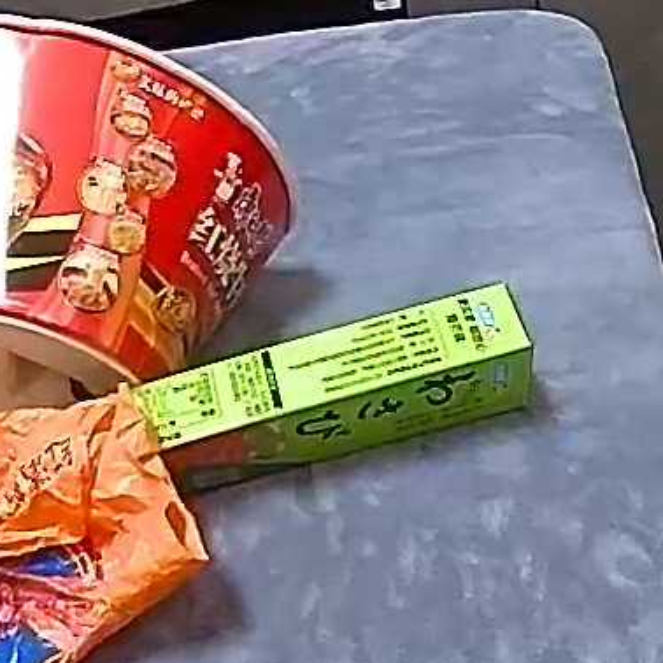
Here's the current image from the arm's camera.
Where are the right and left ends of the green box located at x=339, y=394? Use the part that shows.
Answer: x=530, y=343 and x=150, y=448
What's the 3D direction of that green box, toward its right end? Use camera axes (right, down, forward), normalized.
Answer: (0.97, -0.25, 0.07)
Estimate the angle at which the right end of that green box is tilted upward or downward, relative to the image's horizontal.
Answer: 15 degrees up
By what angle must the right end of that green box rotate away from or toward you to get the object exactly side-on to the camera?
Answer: turn it 3 degrees toward me
